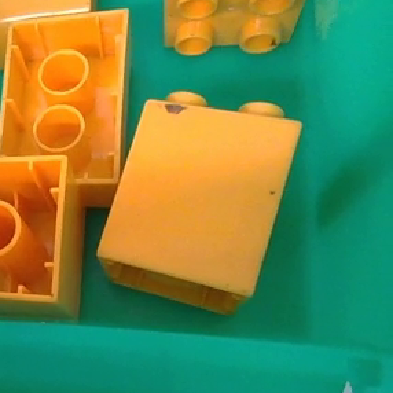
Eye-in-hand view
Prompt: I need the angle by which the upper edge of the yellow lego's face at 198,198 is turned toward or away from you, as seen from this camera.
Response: 18° away from me.

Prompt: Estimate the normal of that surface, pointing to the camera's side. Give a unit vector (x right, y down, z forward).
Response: (0.04, -0.32, -0.95)

